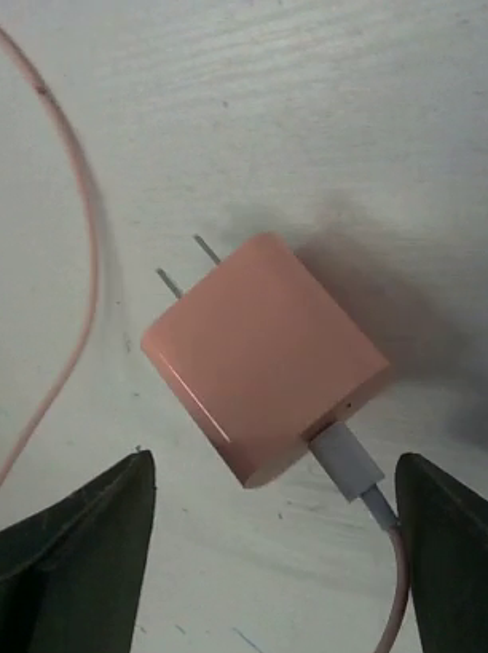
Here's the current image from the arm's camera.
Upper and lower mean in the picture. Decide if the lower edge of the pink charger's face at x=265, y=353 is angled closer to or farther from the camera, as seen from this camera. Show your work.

Normal (right, down, forward): (-0.19, -0.20, -0.96)
Result: Closer

